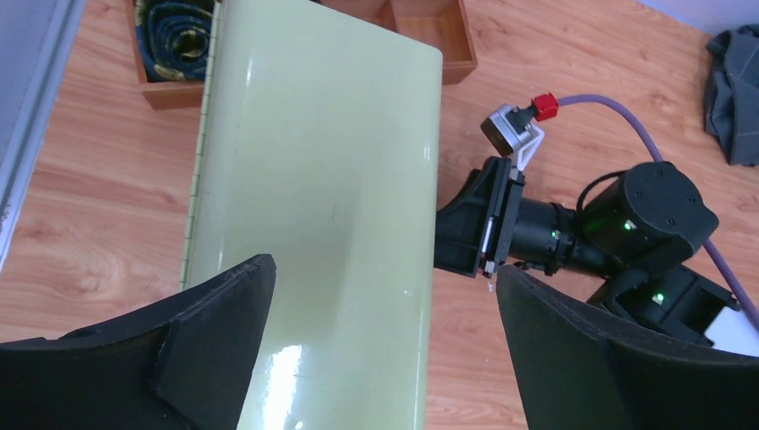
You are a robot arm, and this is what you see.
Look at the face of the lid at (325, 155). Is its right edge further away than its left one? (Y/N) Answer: Y
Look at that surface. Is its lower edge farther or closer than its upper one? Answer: closer
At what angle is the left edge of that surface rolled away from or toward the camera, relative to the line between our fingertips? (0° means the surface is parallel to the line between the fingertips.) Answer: toward by 21 degrees
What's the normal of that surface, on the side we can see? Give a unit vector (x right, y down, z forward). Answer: [0.34, -0.10, -0.94]
